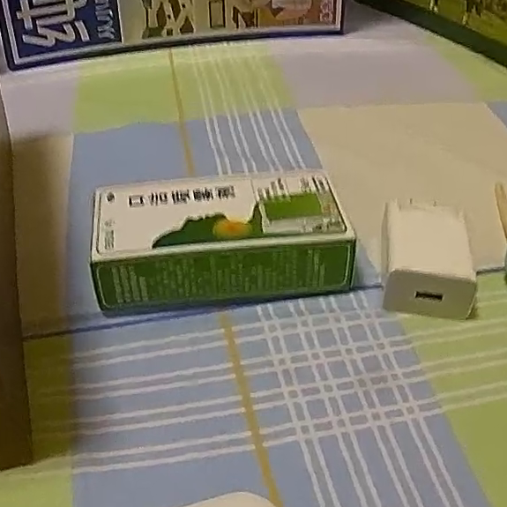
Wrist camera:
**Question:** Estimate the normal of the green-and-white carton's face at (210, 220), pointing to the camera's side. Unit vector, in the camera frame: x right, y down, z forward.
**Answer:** (0.01, -0.76, -0.65)

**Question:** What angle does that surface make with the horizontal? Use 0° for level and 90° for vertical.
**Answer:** 1°.

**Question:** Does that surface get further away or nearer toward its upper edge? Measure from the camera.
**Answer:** Further away.

